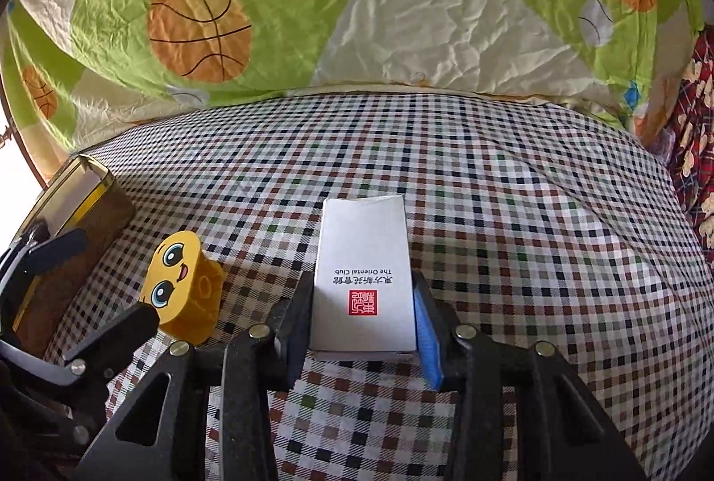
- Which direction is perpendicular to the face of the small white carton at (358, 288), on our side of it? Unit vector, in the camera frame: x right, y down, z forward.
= x=-0.07, y=-0.51, z=-0.86
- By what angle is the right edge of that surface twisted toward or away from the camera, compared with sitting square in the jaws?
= 4 degrees toward the camera.
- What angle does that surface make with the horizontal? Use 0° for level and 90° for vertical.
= 6 degrees.
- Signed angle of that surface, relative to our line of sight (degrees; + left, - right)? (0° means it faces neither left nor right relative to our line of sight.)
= 4
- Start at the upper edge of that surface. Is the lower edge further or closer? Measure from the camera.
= Closer.
